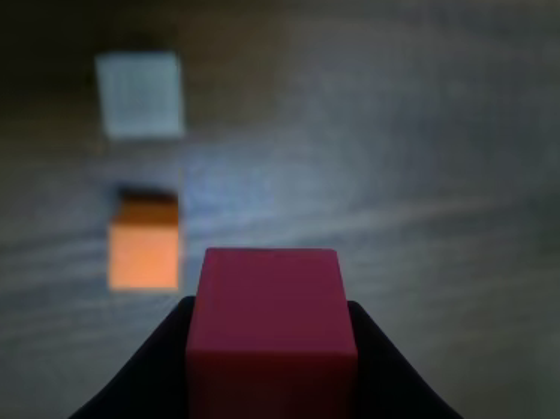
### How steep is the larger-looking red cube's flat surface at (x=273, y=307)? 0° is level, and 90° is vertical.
77 degrees.

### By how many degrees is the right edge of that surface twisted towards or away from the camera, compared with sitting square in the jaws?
Away by 3 degrees.

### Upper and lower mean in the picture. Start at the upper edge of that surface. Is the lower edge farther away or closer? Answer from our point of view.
Closer.

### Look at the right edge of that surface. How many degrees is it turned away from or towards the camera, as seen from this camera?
Away by 3 degrees.

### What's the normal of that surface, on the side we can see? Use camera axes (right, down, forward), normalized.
[0.04, -0.82, -0.57]

